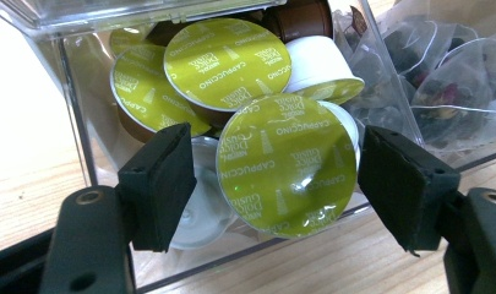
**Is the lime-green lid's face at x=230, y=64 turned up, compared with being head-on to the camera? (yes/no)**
Yes.

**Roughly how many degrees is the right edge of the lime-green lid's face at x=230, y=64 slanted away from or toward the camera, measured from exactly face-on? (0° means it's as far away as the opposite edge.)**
5 degrees away.

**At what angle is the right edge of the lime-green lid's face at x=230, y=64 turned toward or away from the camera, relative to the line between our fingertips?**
9 degrees away.

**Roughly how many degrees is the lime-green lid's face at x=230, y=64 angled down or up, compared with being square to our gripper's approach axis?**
44 degrees up.

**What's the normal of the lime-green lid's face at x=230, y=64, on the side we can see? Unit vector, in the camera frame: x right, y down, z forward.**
x=0.11, y=-0.44, z=-0.89

